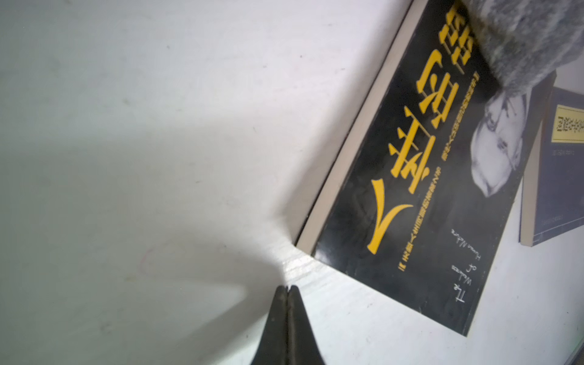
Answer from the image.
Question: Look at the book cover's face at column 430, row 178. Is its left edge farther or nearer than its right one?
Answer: nearer

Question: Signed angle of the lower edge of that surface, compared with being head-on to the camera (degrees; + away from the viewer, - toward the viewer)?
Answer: 5

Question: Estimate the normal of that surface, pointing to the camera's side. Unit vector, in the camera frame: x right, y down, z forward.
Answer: [0.41, 0.06, -0.91]

